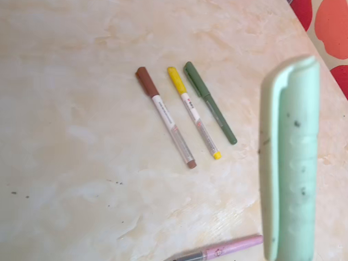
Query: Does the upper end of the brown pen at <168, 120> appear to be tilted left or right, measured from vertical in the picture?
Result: left
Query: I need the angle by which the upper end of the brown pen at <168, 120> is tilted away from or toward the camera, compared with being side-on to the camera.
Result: 23 degrees away from the camera
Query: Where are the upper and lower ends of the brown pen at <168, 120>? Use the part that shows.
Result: <138, 67> and <194, 167>
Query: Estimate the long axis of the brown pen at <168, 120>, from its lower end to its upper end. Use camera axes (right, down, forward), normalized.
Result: [-0.44, -0.83, 0.34]
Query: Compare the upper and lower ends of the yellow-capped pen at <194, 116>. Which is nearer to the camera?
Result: the lower end
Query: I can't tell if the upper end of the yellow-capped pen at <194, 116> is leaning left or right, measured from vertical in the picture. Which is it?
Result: left
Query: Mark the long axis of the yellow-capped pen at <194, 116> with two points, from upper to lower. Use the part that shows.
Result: <169, 67> and <217, 159>
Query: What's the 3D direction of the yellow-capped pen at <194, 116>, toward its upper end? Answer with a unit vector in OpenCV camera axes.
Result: [-0.41, -0.84, 0.35]
